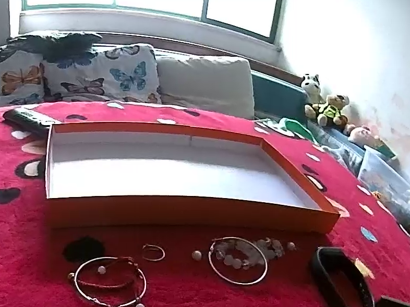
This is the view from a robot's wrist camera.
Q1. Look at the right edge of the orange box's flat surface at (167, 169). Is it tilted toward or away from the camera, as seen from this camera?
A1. Away from the camera.

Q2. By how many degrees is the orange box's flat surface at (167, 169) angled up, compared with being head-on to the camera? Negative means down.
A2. 63

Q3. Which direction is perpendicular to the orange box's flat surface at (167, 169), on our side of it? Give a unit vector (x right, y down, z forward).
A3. (0.24, -0.90, -0.37)

